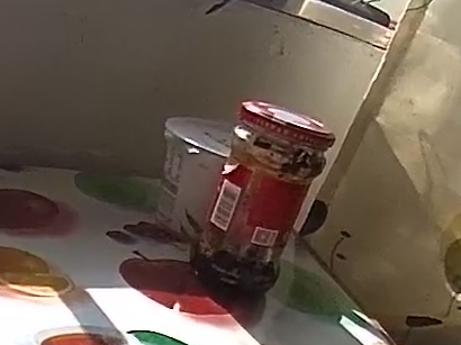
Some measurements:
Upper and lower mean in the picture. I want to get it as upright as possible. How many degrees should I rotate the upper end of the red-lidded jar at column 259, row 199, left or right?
Turn it right by 1 deg
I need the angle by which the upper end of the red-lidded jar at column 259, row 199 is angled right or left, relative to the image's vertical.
Right by 21 deg
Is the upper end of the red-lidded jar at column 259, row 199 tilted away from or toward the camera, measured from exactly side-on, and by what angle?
Toward by 16 deg
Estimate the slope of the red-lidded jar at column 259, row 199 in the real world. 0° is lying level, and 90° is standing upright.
89 deg
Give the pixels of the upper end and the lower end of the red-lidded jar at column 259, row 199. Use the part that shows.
column 293, row 111 and column 225, row 289
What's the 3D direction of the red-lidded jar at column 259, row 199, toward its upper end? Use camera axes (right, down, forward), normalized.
(0.31, -0.92, -0.24)
